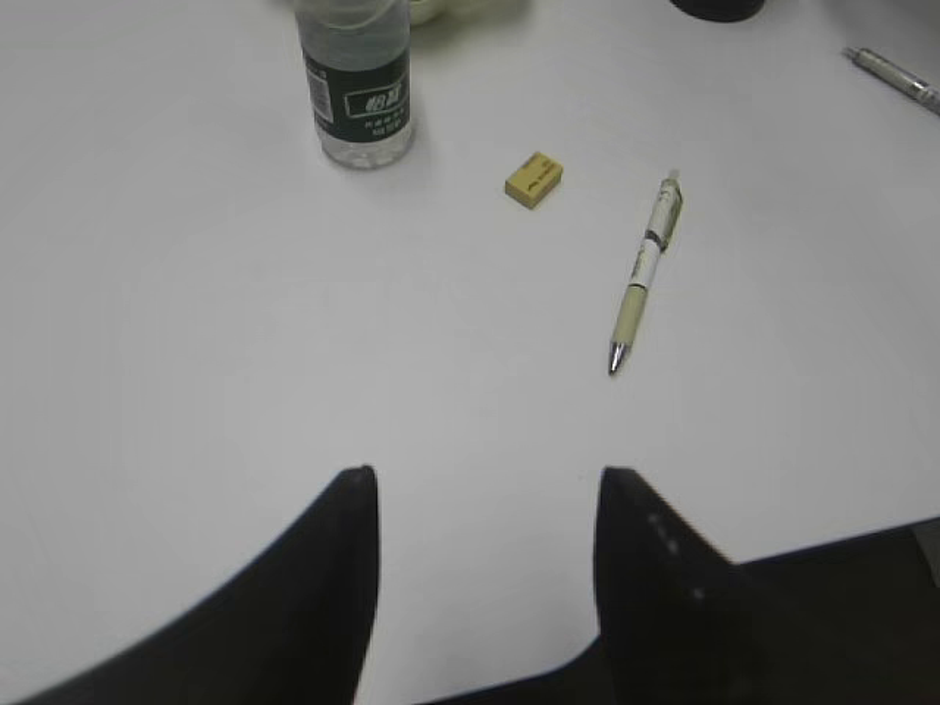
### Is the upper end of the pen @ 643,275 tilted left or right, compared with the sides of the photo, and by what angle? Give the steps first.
Ends: upper 679,171; lower 610,374
Result: Right by 19 degrees.

